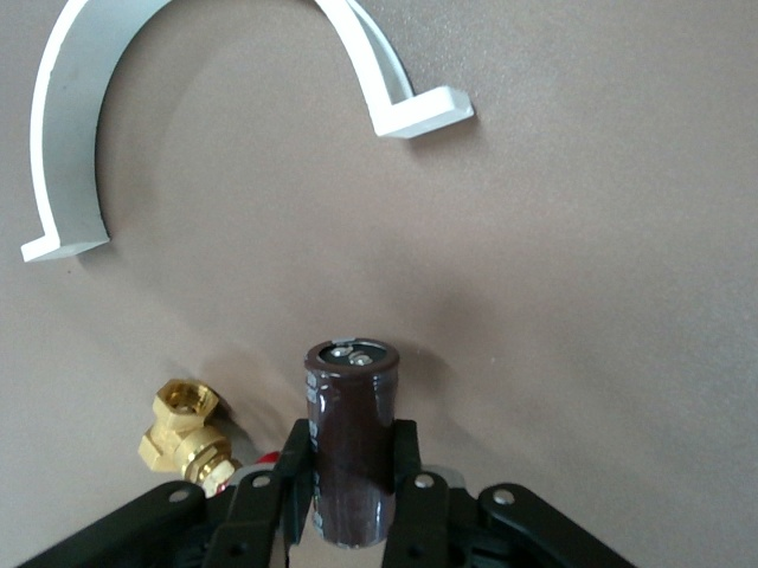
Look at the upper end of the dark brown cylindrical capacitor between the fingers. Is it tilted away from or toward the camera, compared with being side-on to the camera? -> Toward the camera.
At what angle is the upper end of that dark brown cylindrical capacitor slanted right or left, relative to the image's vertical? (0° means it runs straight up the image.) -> 3° left.
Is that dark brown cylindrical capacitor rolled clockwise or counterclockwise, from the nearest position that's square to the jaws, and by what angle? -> 1° counterclockwise.
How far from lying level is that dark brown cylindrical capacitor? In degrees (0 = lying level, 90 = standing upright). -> 1°.
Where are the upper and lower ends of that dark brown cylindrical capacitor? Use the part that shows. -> (x=348, y=339) and (x=360, y=546)
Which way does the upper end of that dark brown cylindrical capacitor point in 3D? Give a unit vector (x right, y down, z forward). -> (-0.04, -0.98, -0.18)
